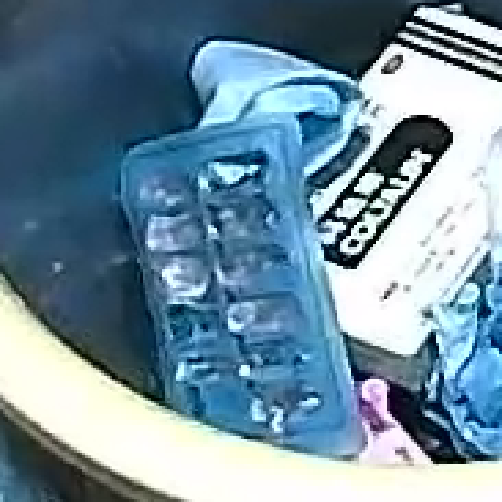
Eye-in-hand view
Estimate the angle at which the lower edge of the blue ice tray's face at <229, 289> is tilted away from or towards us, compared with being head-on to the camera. 2° away
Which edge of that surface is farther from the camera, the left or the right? left
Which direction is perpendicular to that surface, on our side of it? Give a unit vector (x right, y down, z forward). [-0.45, 0.01, -0.89]
